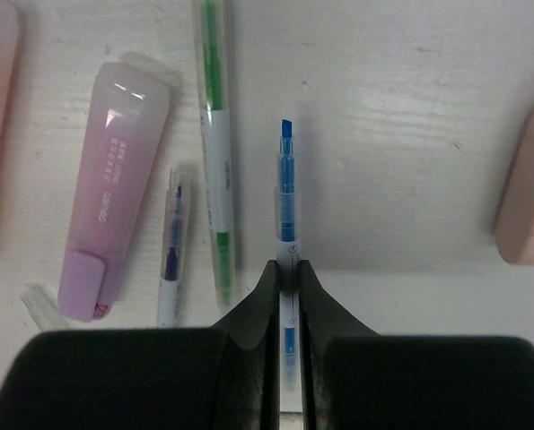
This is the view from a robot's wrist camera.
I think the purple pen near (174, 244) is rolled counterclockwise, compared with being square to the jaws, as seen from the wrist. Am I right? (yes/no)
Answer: No.
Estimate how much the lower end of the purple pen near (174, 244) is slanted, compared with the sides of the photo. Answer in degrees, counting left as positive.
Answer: 6
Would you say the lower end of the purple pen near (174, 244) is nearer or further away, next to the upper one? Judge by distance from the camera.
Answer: Further away.
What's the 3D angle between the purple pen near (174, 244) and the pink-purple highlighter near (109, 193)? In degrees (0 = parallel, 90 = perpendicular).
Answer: 11 deg.
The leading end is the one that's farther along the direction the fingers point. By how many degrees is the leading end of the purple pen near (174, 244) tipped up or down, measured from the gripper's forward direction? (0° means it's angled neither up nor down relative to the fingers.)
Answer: Up by 67 deg.
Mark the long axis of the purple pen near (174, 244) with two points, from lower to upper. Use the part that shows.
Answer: (165, 327) and (183, 163)
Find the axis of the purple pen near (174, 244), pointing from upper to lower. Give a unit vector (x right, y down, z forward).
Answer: [-0.21, 0.87, 0.45]
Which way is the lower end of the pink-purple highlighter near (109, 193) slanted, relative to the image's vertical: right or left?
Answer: Left.
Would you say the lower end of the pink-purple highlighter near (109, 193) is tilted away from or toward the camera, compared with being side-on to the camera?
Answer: Away.
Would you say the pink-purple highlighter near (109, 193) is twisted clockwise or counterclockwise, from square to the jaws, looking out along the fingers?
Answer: Clockwise.
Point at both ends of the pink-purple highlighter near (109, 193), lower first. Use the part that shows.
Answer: (79, 321) and (139, 69)
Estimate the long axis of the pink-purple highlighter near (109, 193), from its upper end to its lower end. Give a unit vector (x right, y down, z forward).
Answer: [-0.39, 0.81, 0.43]
